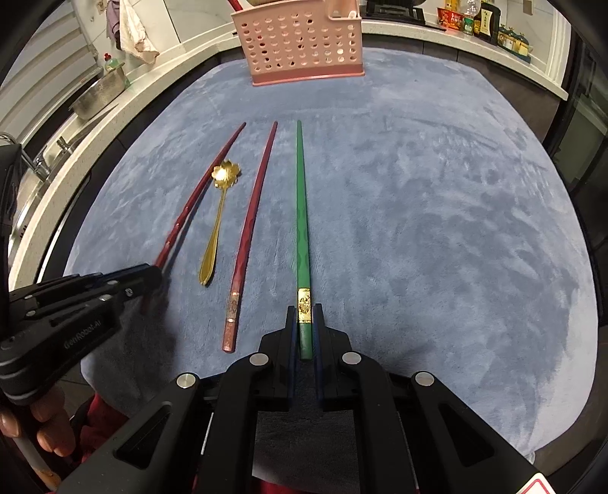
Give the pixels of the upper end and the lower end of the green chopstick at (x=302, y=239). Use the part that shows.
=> (x=299, y=120) and (x=306, y=360)
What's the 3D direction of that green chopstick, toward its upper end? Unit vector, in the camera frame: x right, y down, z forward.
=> (-0.03, -0.83, 0.55)
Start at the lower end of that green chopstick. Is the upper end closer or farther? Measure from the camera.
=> Farther
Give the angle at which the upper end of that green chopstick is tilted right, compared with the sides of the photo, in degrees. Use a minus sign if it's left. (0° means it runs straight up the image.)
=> -2
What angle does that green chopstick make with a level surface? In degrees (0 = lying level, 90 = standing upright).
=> 5 deg
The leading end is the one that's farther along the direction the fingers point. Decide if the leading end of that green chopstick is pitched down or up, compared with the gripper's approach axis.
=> Up
